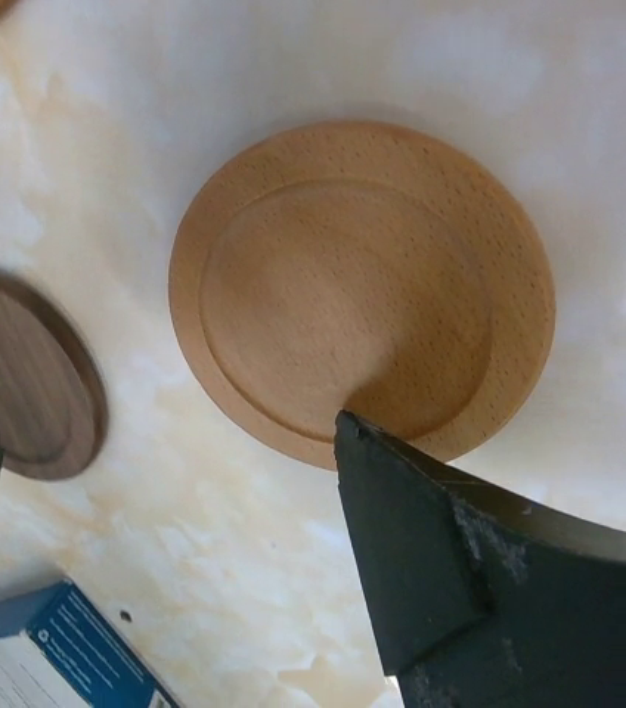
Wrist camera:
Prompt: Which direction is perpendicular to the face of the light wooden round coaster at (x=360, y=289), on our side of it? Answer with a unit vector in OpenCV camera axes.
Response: (-0.33, 0.46, -0.82)

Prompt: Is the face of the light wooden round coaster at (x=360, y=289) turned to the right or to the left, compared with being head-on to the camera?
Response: left

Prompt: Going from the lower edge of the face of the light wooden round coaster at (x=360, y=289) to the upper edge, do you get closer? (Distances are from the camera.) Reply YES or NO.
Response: YES

